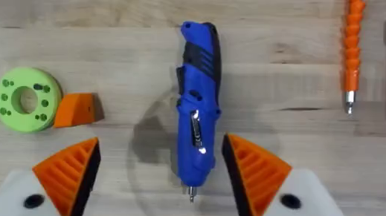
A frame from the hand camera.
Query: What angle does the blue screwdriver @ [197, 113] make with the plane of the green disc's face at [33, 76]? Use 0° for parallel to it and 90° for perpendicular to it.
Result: 3 degrees
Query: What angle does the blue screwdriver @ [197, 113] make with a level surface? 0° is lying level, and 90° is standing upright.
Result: 3 degrees
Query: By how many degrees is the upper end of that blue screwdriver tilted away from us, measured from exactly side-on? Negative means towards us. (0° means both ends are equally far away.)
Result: 2
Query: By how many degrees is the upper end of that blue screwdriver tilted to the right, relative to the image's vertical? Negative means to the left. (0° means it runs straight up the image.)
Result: 3
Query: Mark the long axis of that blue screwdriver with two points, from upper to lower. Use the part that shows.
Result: [203, 21] and [192, 202]
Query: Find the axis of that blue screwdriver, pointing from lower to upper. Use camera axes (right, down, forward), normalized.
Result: x=0.05, y=-1.00, z=0.05
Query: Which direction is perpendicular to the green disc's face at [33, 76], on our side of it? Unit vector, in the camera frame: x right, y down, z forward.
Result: x=0.06, y=0.00, z=-1.00
